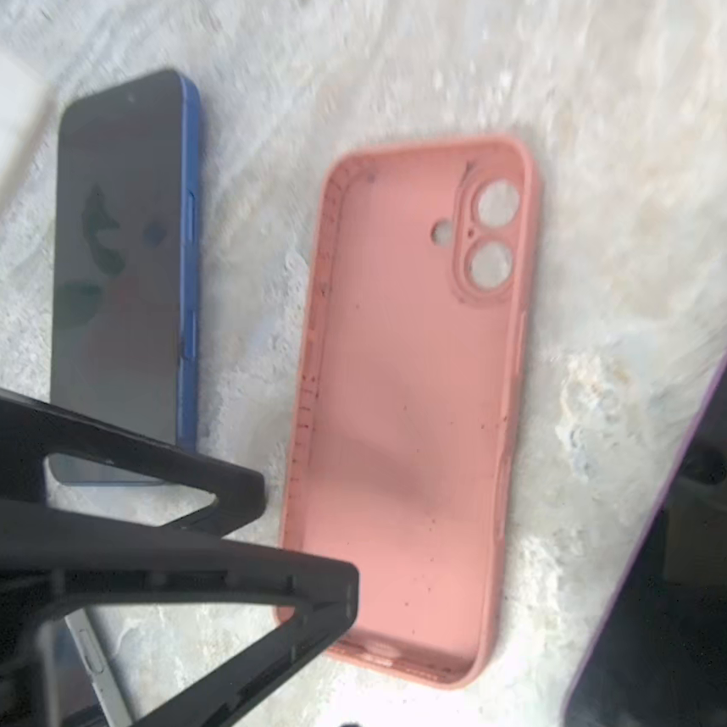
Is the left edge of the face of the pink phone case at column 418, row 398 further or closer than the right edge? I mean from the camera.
further
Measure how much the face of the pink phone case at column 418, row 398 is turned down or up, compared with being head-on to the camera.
8° up
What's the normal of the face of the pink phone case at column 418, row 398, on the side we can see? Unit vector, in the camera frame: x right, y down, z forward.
x=-0.52, y=-0.17, z=-0.83
